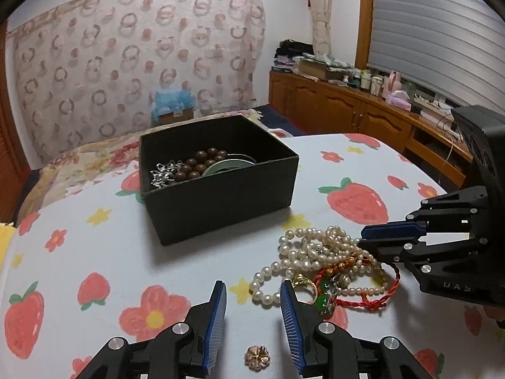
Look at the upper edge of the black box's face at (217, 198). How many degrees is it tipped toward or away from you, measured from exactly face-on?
38° toward me.
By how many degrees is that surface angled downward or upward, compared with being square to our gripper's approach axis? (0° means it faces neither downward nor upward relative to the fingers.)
34° downward.
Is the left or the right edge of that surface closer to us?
The left edge.
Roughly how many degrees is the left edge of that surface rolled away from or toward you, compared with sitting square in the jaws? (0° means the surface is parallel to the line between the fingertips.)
25° toward me.
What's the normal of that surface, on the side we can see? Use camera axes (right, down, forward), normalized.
(0.43, 0.55, -0.71)
